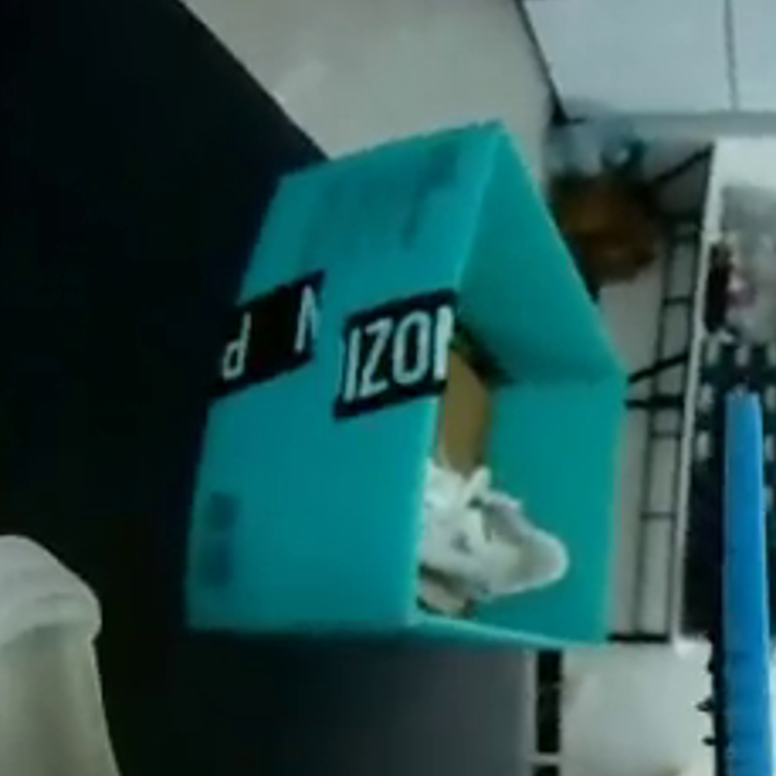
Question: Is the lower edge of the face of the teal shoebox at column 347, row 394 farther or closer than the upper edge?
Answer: closer

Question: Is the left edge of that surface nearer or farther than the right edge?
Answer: farther

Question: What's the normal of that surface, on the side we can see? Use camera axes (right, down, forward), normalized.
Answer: x=-0.51, y=-0.35, z=-0.79

